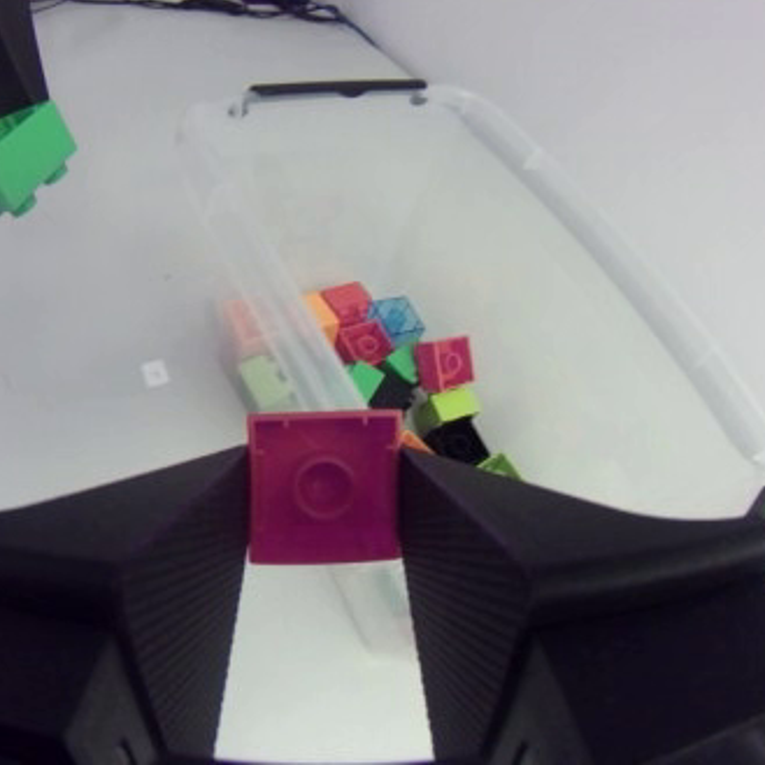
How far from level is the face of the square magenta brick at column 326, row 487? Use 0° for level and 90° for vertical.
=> 29°.
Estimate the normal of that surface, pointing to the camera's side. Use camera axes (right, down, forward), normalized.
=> x=0.12, y=-0.07, z=-0.99
